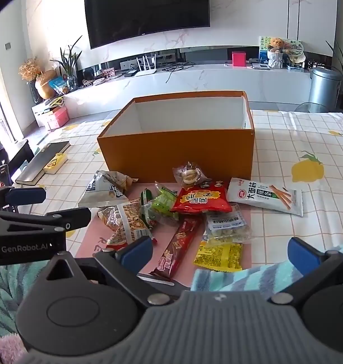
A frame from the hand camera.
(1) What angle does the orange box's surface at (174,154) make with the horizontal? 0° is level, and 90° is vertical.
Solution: 90°
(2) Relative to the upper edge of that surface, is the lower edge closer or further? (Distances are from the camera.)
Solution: Further
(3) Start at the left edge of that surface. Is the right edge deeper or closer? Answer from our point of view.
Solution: Closer
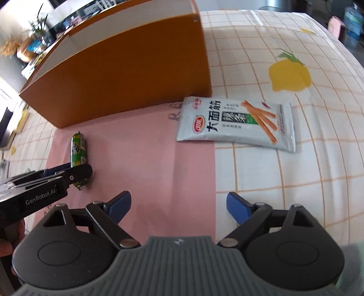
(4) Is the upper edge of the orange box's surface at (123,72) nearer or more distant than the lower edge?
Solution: Nearer
